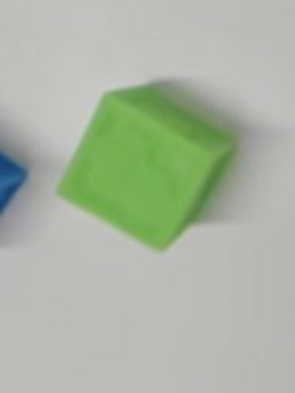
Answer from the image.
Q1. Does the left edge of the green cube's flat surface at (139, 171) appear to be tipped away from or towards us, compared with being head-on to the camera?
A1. away from us

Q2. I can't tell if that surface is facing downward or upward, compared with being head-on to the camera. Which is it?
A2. downward

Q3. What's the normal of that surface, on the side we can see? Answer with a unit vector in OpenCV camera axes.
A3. [-0.29, 0.21, -0.93]

